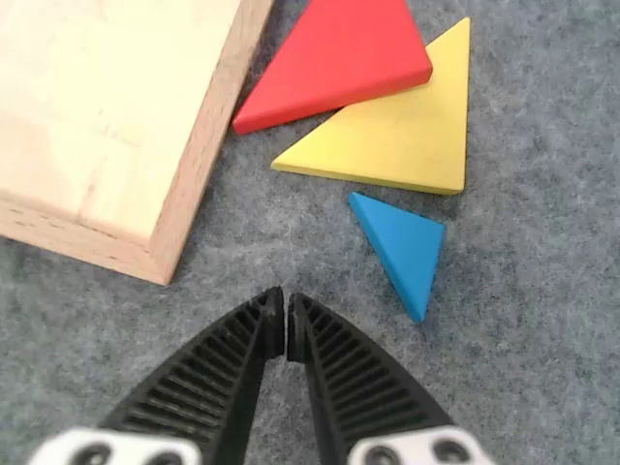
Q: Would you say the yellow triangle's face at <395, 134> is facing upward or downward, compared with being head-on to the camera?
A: up
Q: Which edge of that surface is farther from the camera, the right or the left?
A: right
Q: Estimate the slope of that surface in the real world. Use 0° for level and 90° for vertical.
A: 3°
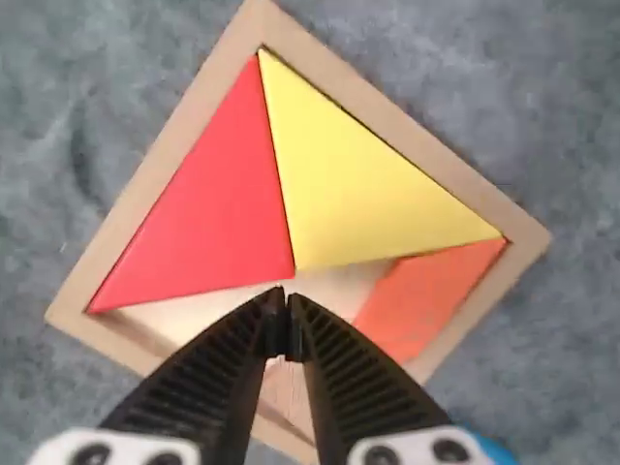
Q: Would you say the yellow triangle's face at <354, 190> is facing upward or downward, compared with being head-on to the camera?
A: down
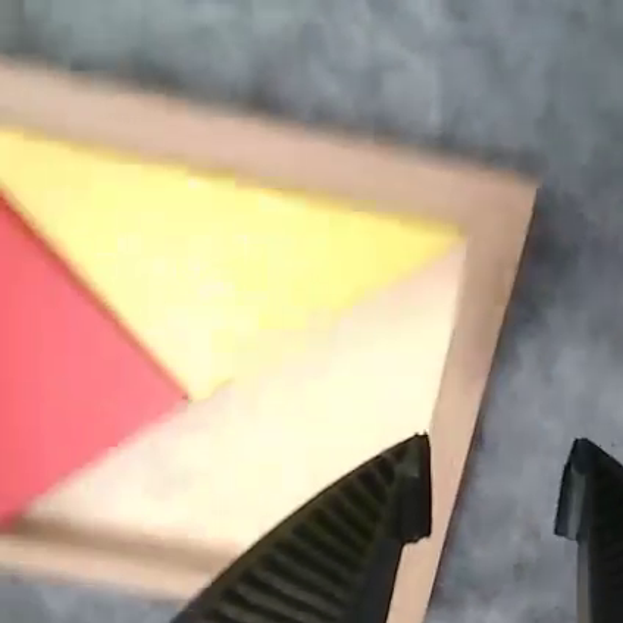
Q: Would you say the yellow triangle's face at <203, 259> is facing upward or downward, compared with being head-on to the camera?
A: down
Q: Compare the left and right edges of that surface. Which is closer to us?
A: right
